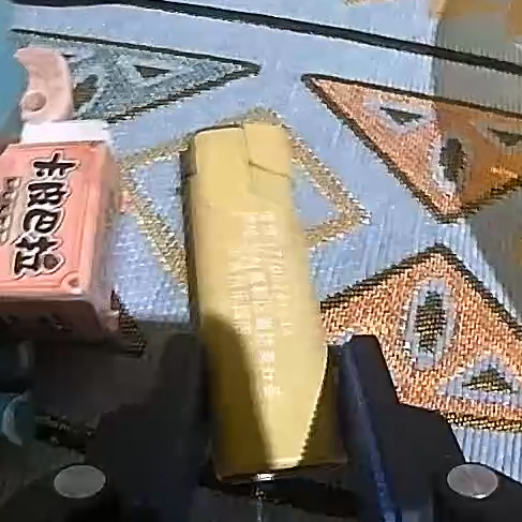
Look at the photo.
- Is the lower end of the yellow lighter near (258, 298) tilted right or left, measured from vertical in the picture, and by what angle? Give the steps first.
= Ends: lower (286, 471); upper (231, 124)
Result: right by 9°
